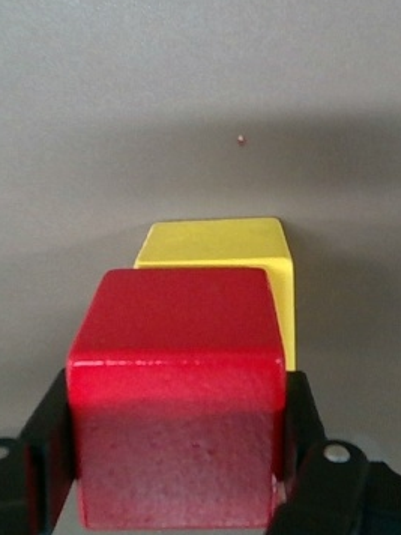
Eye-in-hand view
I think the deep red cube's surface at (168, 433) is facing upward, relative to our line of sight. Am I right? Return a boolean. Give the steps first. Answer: Normal (right, down, forward): x=-0.06, y=0.35, z=-0.93
Result: False
